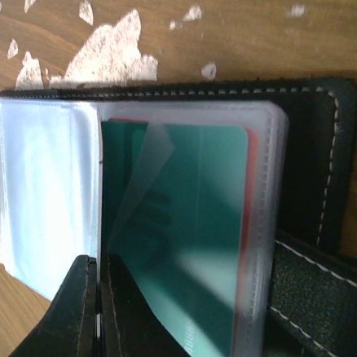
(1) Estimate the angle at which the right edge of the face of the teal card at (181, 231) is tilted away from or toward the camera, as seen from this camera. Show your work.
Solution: Normal (right, down, forward): x=-0.51, y=0.16, z=-0.84
Result: 32 deg toward the camera
